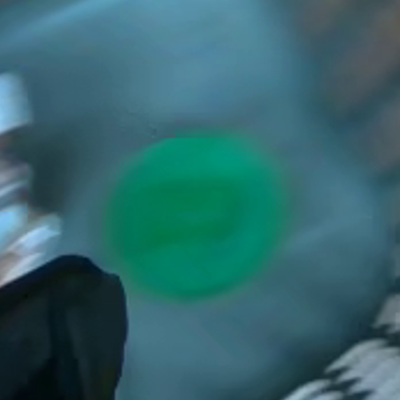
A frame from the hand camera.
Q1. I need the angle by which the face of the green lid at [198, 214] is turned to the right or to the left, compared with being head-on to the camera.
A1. 0°

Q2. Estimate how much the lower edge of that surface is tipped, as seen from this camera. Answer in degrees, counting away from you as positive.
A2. -3

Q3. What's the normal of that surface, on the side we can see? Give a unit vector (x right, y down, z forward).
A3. (-0.01, -0.07, -1.00)

